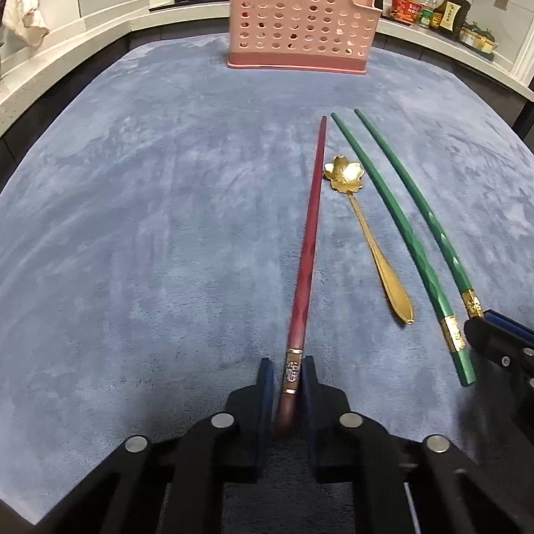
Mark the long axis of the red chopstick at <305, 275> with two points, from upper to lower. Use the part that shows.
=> <324, 116> and <282, 435>
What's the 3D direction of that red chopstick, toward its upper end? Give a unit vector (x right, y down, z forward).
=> x=0.18, y=-0.85, z=0.50
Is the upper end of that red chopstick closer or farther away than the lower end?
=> Farther away
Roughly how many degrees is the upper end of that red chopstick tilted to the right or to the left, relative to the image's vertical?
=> To the right by 8°
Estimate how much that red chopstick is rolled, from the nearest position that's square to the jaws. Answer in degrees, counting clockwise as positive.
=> 11
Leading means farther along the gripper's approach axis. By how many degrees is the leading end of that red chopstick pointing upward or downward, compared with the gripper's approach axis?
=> Upward by 49°
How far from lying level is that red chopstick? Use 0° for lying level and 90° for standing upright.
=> 0°
